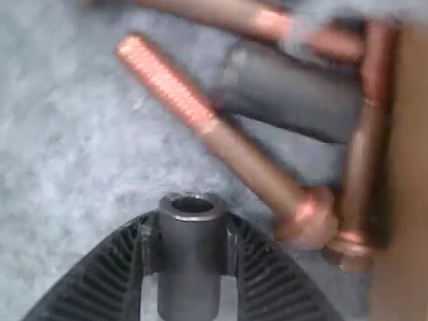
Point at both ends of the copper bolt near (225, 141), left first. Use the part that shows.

(122, 40) and (327, 241)

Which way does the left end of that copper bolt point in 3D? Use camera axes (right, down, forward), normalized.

x=-0.71, y=-0.68, z=-0.21

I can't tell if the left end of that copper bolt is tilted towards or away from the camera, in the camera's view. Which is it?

Towards.

